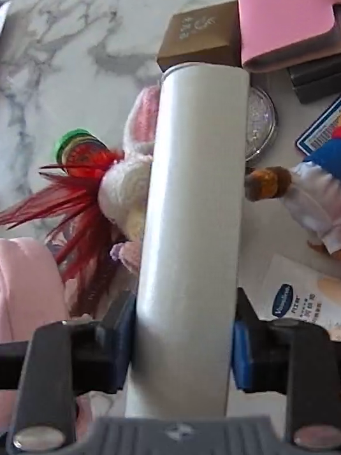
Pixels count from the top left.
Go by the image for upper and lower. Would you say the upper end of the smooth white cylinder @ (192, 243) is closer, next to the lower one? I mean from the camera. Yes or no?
no
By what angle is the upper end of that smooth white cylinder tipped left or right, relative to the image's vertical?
right by 4°
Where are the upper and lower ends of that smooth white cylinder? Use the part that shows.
(204, 63) and (178, 422)
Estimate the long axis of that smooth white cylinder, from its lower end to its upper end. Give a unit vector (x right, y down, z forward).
x=0.08, y=-0.98, z=0.20
